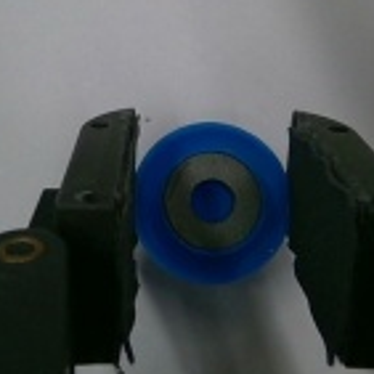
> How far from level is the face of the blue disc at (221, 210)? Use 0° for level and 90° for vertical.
12°
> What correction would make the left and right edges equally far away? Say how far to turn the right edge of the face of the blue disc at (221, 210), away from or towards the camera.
turn it towards the camera by 8°
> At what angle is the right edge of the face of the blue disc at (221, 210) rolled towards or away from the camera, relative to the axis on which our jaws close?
away from the camera by 1°
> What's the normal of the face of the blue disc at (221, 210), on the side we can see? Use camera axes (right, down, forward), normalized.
(0.08, -0.01, -1.00)
